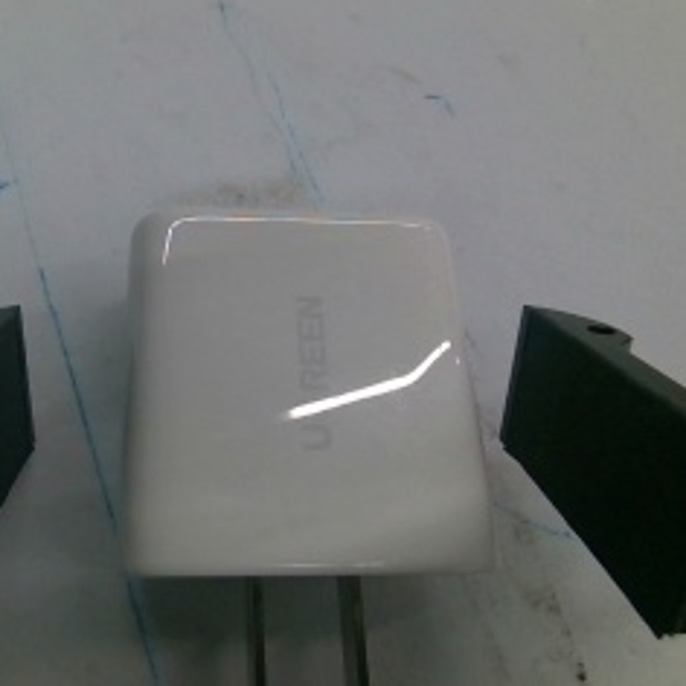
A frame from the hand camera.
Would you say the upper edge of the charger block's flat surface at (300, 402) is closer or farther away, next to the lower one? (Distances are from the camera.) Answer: farther away
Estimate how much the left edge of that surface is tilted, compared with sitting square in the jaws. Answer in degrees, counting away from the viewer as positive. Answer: -4
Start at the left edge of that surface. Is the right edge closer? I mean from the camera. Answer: no
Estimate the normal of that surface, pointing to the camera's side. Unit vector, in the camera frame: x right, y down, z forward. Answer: x=0.25, y=-0.36, z=-0.90
